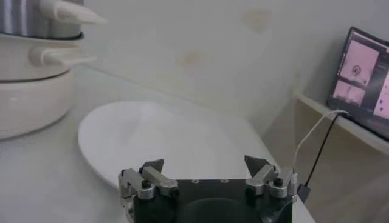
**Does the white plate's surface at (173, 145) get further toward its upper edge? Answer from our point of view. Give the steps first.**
Normal (right, down, forward): x=0.35, y=-0.87, z=-0.36
Result: yes

